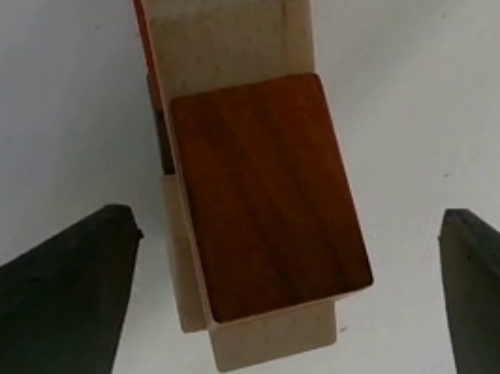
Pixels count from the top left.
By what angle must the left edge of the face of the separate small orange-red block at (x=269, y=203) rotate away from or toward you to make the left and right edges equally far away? Turn it away from me by 5°.
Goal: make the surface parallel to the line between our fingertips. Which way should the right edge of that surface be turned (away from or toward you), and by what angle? Turn it toward me by 8°.
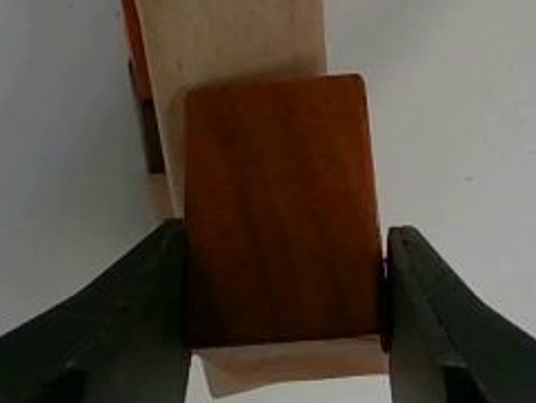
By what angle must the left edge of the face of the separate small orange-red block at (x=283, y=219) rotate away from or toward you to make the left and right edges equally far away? Turn it toward me by 5°.
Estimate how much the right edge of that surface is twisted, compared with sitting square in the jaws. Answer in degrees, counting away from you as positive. -2
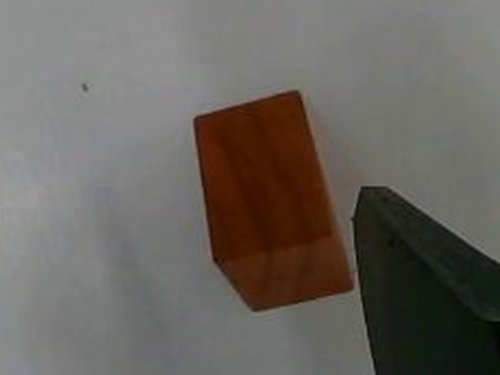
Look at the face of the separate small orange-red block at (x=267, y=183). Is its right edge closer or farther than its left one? Closer.
